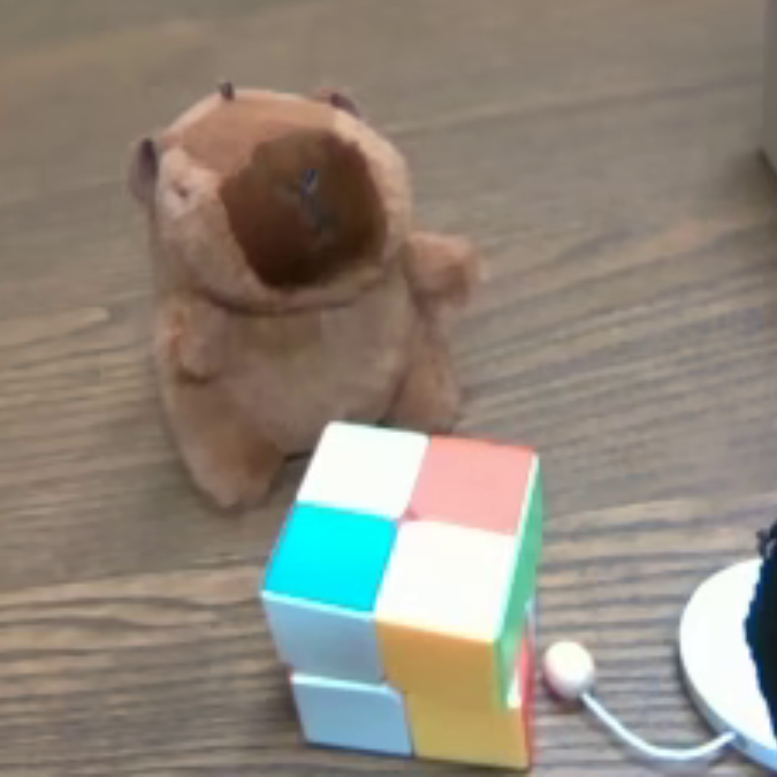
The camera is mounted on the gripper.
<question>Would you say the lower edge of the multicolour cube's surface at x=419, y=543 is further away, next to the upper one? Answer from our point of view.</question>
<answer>no</answer>
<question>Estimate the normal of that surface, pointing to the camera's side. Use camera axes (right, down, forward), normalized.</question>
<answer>x=-0.10, y=-0.72, z=-0.69</answer>
